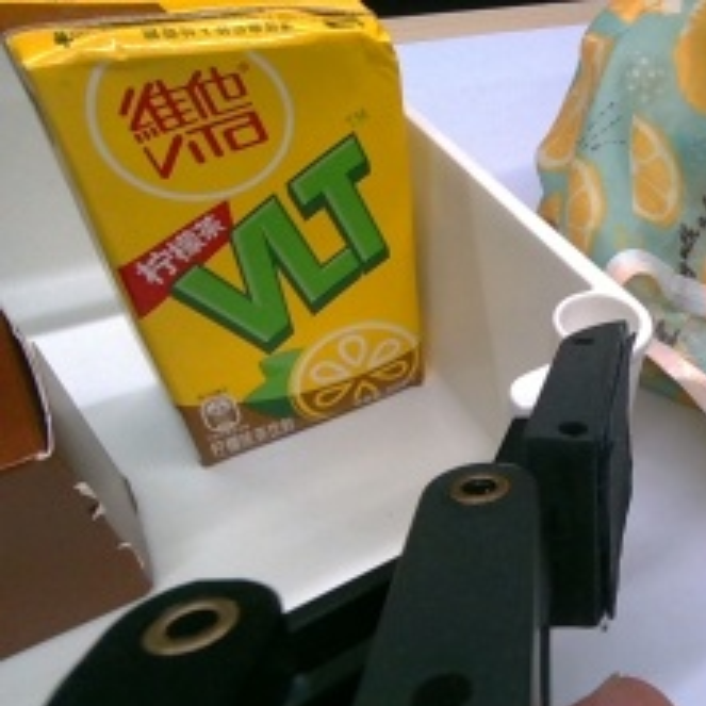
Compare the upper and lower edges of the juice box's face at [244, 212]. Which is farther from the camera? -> Lower
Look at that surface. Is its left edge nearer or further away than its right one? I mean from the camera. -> Nearer
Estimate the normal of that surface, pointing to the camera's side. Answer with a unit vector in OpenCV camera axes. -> (0.37, 0.58, -0.73)
